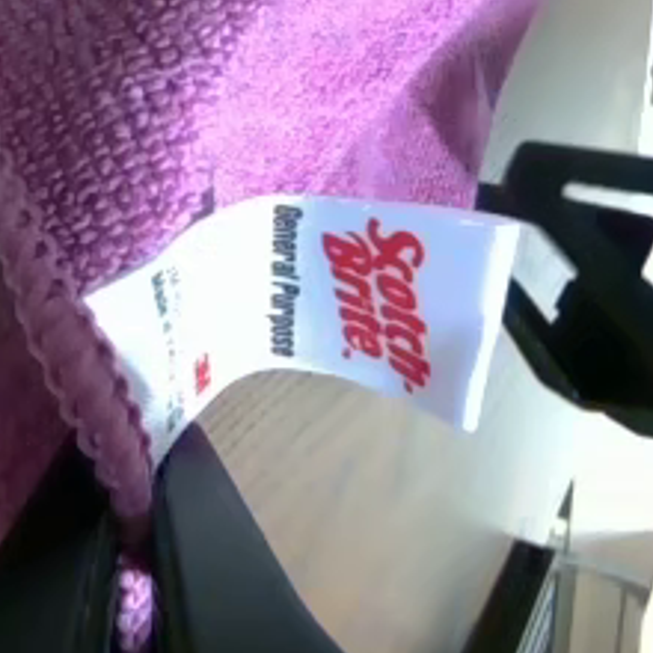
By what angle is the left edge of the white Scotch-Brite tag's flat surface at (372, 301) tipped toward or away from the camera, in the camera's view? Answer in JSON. {"direction": "away", "degrees": 4}
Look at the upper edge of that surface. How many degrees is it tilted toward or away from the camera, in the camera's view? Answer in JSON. {"direction": "toward", "degrees": 39}
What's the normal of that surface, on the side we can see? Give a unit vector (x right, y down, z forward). (-0.09, 0.65, -0.75)
